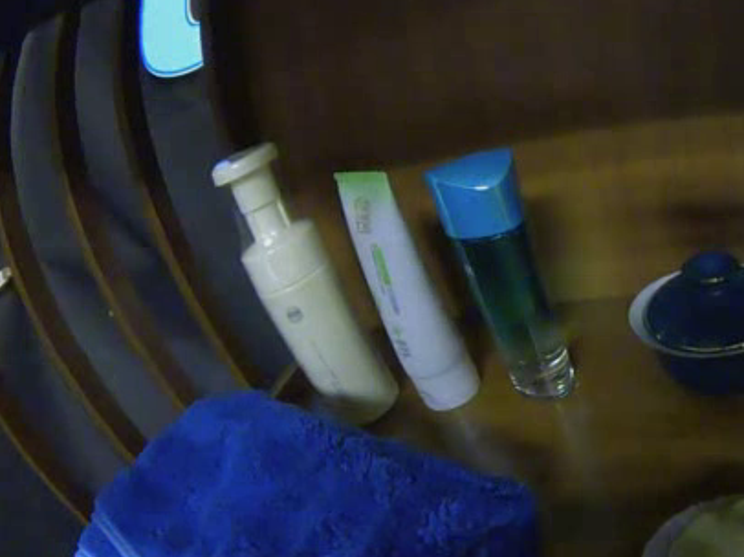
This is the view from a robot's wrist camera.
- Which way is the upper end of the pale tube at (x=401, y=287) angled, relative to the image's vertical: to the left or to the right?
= left
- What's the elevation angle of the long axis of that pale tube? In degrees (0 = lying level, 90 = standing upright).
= 85°
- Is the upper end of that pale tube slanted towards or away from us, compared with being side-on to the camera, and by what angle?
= 18° towards
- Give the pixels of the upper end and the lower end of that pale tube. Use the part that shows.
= (x=355, y=166) and (x=459, y=405)
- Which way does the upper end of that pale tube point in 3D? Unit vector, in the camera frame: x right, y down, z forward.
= (-0.40, -0.88, -0.26)
